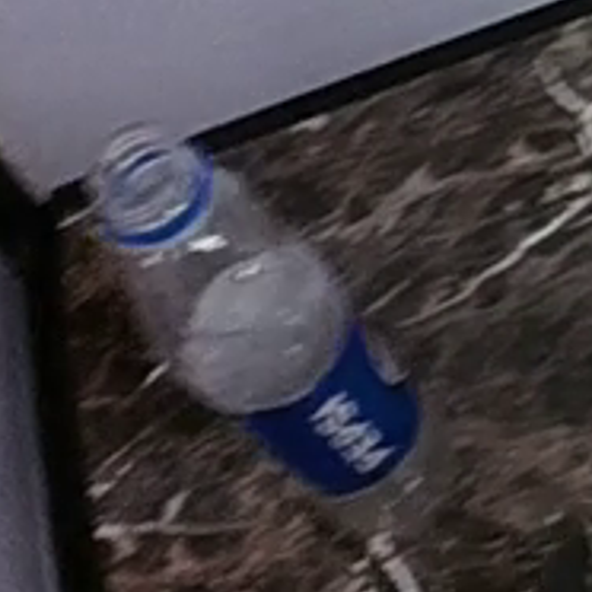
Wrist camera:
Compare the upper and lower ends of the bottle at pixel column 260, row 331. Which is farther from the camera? the lower end
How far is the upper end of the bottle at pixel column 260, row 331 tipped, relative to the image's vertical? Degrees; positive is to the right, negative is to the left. -39
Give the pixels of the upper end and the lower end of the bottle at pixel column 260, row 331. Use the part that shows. column 114, row 138 and column 420, row 512
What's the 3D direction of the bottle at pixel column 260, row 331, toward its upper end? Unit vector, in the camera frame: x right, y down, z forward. [-0.41, -0.55, -0.72]
